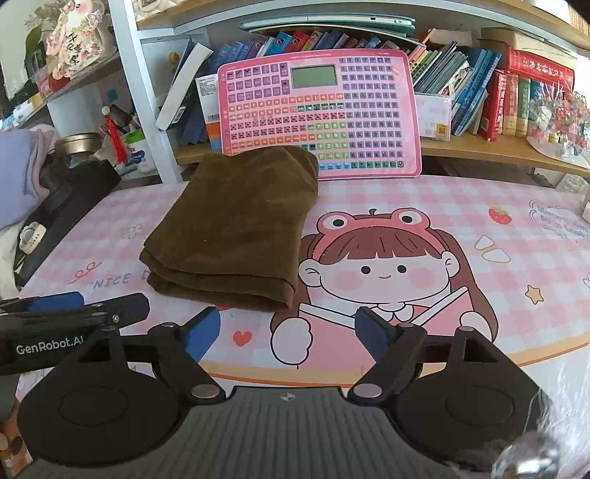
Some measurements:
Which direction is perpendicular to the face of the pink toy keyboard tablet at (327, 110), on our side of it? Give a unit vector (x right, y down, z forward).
[-0.12, 0.23, -0.96]

